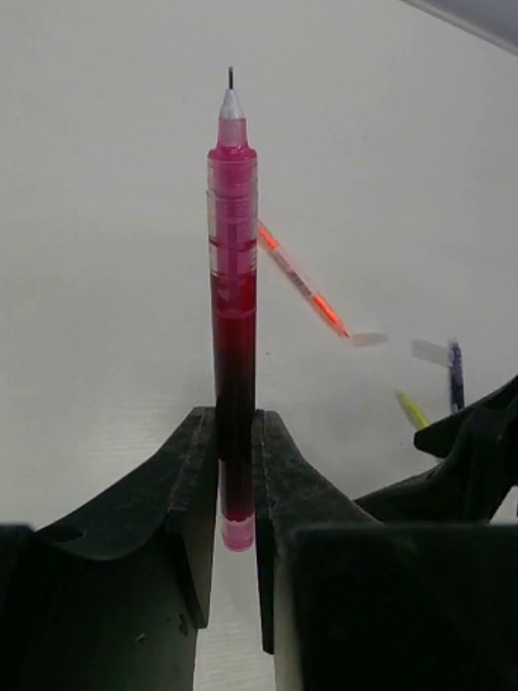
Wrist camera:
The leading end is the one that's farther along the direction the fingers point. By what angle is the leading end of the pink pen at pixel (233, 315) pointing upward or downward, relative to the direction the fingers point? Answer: 72 degrees upward.
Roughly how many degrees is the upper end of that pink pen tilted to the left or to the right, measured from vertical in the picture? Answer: 0 degrees.
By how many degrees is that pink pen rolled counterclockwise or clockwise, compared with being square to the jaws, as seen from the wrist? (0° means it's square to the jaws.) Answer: 1 degree clockwise.
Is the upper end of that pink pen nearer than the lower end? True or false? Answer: True.
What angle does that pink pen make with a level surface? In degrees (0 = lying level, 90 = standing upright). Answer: 42 degrees.
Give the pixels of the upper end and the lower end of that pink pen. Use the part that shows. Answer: (231, 68) and (235, 550)
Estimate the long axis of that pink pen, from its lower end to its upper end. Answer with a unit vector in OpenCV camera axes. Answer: x=0.02, y=-0.85, z=-0.53
